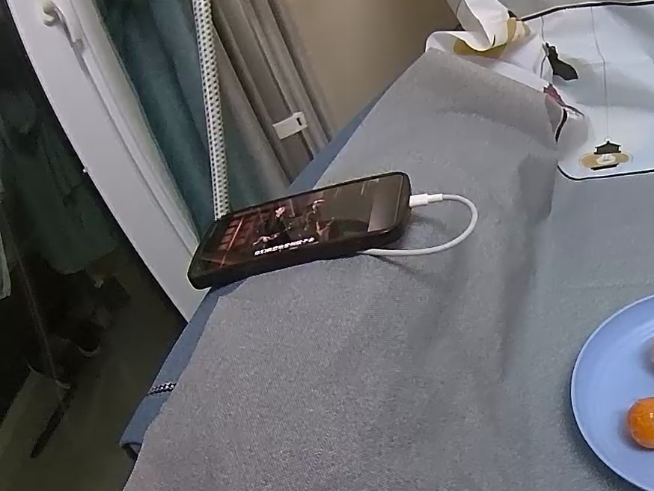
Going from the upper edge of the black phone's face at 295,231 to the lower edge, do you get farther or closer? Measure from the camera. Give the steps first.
Normal (right, down, forward): (-0.33, -0.78, -0.54)
Result: closer
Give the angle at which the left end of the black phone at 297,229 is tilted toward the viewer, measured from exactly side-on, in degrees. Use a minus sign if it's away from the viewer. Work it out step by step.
Ends: left 185,265; right 413,201
Axis, right to left (right, down, forward): (-0.94, 0.21, 0.26)
Result: -19
